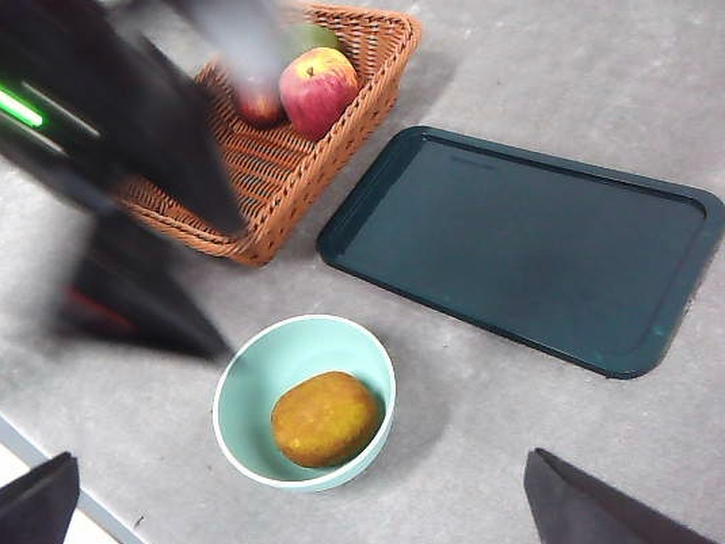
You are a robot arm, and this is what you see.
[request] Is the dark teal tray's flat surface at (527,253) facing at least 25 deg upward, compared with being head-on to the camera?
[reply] Yes.
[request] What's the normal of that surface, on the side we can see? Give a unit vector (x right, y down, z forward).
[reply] (-0.21, -0.60, -0.77)
